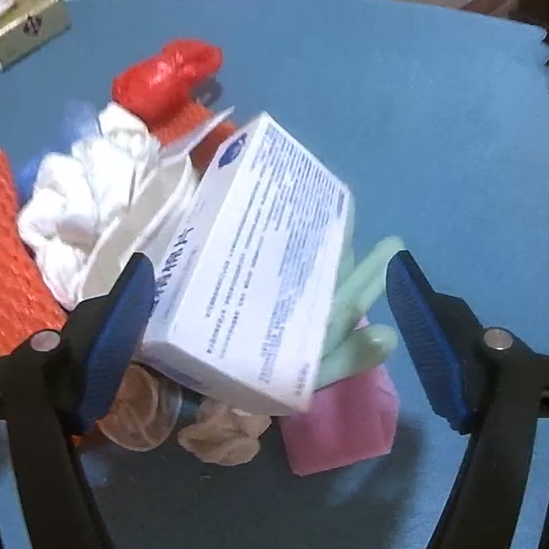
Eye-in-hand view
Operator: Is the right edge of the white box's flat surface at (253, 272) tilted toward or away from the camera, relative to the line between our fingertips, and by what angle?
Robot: Away from the camera by 41°.
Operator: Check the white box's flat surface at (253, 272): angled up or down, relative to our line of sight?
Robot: Up.
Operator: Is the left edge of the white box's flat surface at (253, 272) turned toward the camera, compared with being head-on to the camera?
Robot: Yes.
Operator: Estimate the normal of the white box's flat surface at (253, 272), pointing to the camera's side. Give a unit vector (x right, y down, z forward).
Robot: (0.67, -0.29, -0.68)
